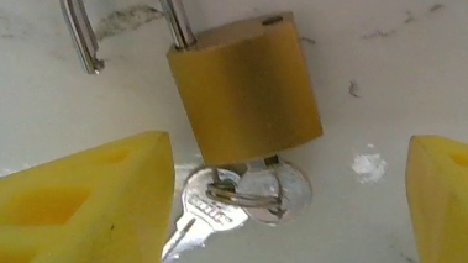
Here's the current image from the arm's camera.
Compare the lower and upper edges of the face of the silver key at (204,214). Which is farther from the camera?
lower
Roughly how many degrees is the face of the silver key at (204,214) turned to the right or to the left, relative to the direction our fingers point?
8° right
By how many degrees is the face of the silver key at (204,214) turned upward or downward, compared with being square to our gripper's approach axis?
14° up
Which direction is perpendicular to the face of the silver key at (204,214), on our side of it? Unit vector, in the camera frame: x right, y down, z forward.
[0.02, 0.49, -0.87]
